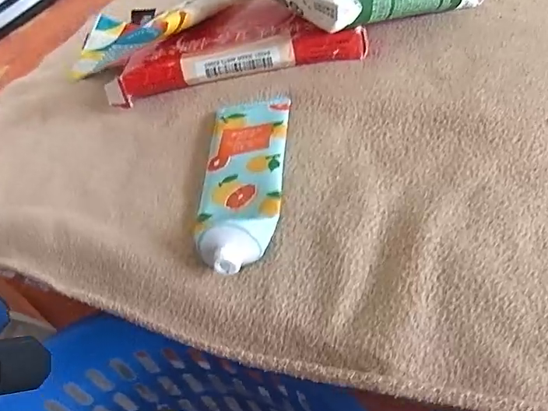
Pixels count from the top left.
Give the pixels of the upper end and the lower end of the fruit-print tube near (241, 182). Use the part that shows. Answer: (260, 91) and (223, 274)
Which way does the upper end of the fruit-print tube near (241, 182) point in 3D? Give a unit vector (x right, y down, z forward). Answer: [0.08, -0.68, 0.73]
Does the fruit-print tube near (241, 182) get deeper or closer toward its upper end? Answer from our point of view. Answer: Deeper.
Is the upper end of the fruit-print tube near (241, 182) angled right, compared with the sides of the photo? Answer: Yes.
